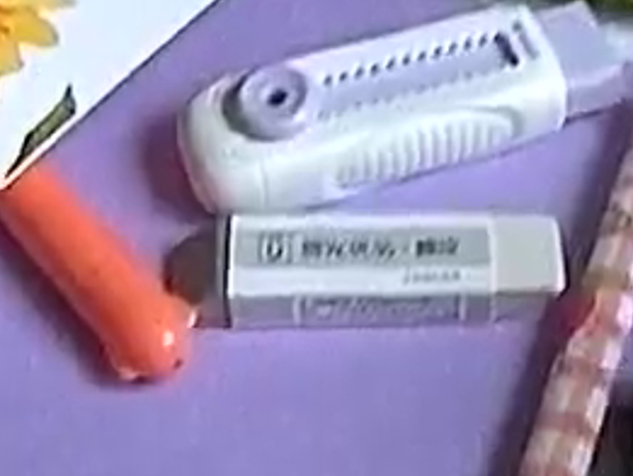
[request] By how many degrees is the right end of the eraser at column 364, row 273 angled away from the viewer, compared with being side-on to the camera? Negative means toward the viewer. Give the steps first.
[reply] Ends: right column 563, row 264; left column 166, row 278
Axis, left to right (right, down, forward): (1.00, -0.04, -0.03)
Result: 0
